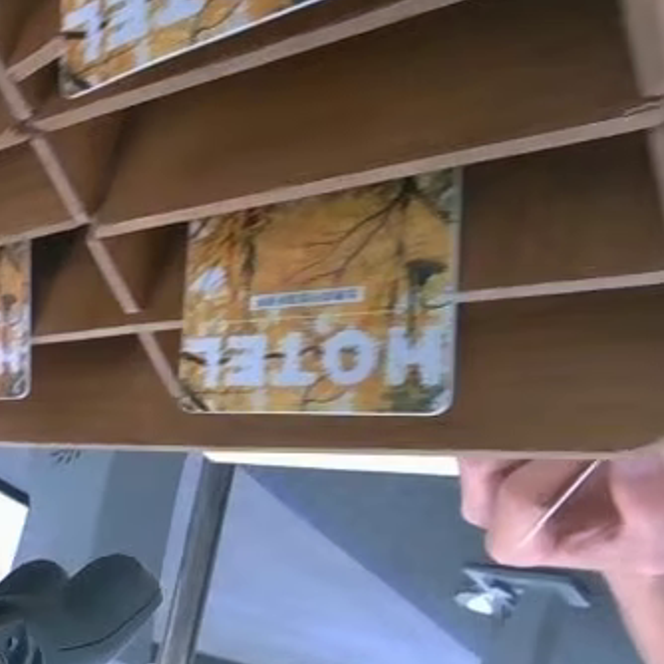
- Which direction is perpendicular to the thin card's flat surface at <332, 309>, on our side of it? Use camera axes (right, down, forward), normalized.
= [-0.41, -0.21, -0.89]
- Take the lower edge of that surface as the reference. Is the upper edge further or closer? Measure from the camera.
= further
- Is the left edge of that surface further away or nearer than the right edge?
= further away
